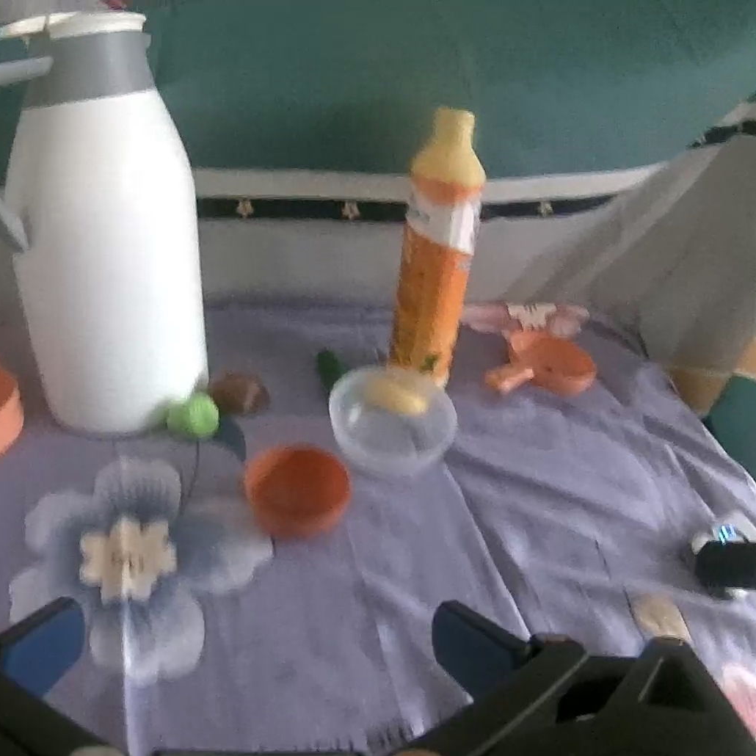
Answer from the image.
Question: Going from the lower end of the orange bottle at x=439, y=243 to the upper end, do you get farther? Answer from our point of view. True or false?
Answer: false

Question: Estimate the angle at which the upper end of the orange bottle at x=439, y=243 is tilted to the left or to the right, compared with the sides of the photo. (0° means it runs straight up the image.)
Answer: right by 9 deg

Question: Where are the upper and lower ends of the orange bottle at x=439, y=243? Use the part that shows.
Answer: x=458, y=109 and x=414, y=377

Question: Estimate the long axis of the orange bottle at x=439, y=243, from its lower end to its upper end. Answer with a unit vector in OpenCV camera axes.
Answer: x=0.16, y=-0.86, z=-0.48

